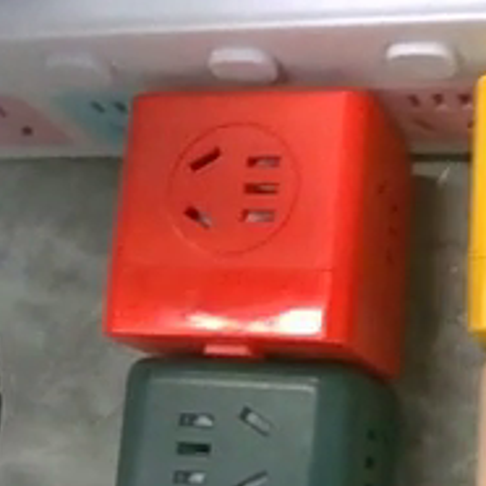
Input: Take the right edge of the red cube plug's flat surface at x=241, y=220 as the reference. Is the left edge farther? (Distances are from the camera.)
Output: yes
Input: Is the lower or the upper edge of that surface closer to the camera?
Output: the lower edge
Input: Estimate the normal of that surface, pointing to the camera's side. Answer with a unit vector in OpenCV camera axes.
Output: x=-0.32, y=-0.20, z=-0.92
